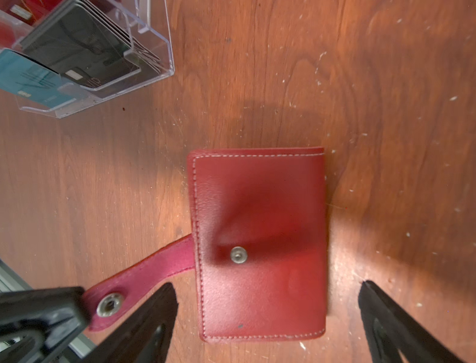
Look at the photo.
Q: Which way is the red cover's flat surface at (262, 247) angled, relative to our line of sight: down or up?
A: down
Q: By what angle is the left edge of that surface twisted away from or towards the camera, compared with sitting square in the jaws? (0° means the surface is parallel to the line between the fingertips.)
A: towards the camera by 1°
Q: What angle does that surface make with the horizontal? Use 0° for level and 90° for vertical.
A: 27°
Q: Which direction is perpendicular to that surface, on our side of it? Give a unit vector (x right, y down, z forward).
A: x=-0.11, y=0.15, z=-0.98
